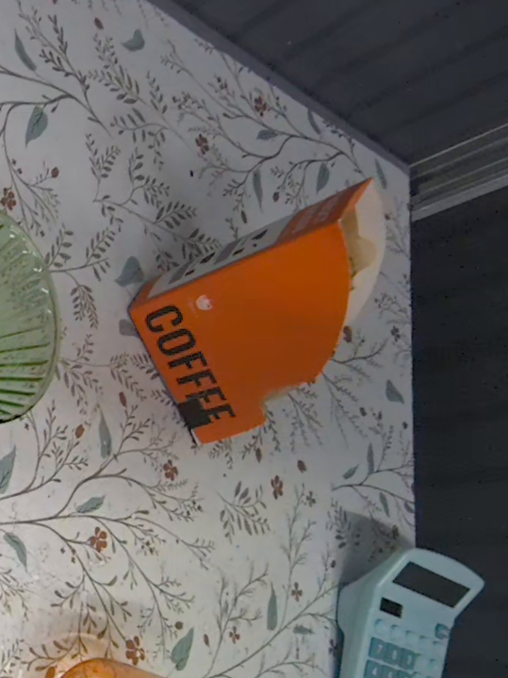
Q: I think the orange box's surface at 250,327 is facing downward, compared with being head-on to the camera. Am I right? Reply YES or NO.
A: YES
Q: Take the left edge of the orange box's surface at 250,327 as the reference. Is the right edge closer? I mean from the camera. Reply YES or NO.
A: YES
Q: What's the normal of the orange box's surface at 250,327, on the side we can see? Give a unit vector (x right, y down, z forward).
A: x=-0.27, y=0.46, z=-0.85
